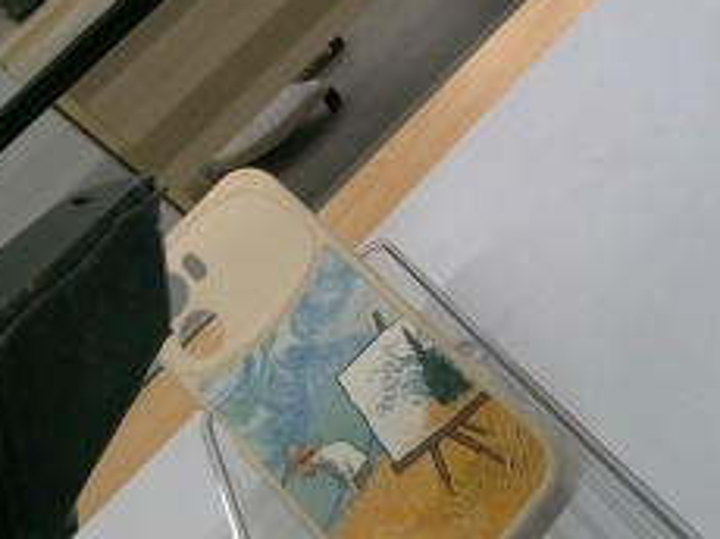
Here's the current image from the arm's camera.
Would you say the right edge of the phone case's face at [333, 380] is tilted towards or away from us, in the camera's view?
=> Towards us.
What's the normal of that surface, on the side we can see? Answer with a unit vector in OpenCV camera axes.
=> [-0.19, -0.15, -0.97]
